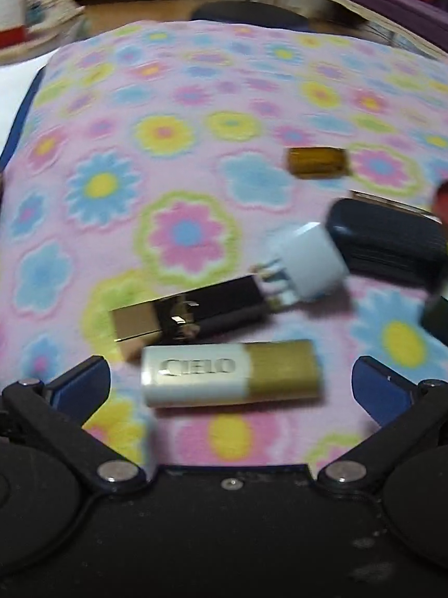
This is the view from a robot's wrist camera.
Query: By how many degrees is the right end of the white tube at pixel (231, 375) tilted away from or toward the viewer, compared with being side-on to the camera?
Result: away from the viewer by 3 degrees
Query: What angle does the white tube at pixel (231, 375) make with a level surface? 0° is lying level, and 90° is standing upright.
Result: 2 degrees
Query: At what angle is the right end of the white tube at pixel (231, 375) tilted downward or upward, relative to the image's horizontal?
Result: upward by 3 degrees
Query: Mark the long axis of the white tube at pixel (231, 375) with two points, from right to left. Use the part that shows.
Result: (322, 368) and (140, 379)
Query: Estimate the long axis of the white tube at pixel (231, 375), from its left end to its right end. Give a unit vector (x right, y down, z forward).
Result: (1.00, -0.05, 0.04)
